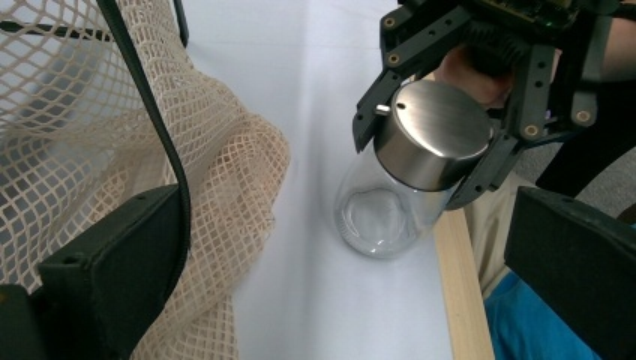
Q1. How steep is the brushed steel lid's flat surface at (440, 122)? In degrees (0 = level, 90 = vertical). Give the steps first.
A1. Normal (right, down, forward): (0.12, -0.52, -0.85)
Up: (0.11, -0.51, -0.85)
Result: 1 degree.

